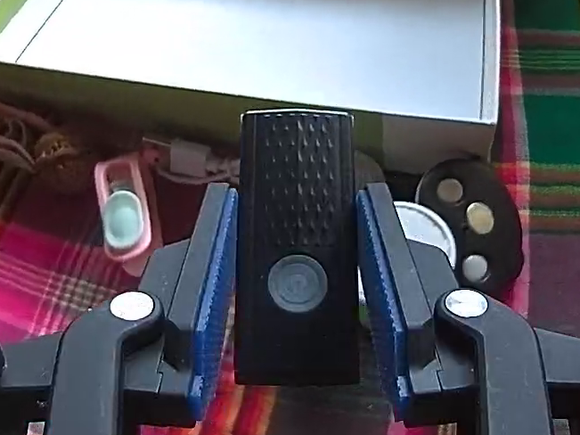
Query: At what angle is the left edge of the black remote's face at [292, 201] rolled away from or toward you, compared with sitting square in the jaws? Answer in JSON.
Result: {"direction": "away", "degrees": 1}
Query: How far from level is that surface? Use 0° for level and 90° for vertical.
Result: 17°
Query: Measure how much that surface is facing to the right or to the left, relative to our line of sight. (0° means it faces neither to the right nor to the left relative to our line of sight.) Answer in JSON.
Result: {"direction": "left", "degrees": 1}
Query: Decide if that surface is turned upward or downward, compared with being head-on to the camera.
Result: Up
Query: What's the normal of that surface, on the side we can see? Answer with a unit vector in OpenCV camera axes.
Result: [-0.02, -0.22, -0.97]
